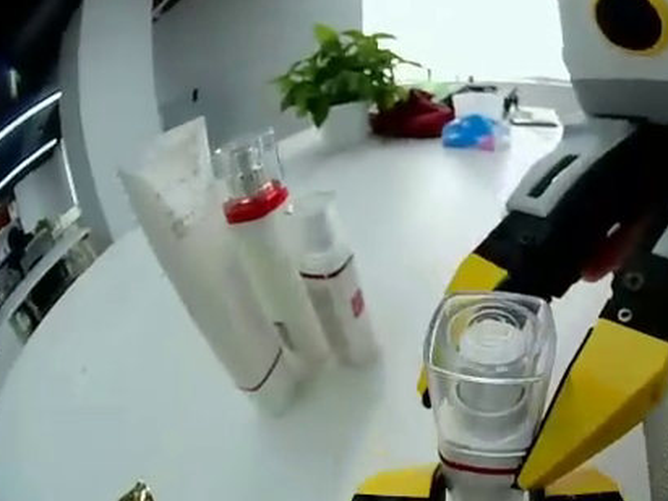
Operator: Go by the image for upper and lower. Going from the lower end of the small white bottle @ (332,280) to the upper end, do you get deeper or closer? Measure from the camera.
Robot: closer
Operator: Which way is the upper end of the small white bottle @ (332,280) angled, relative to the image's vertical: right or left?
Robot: left
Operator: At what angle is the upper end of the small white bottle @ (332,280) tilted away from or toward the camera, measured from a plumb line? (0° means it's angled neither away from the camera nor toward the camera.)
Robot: 6 degrees away
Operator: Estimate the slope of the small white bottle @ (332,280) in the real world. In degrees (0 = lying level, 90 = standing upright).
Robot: 84 degrees
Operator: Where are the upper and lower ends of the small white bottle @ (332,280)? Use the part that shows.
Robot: (309,194) and (361,365)
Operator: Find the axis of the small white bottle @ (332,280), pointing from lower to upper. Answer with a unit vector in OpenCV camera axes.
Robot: [-0.26, -0.90, -0.35]
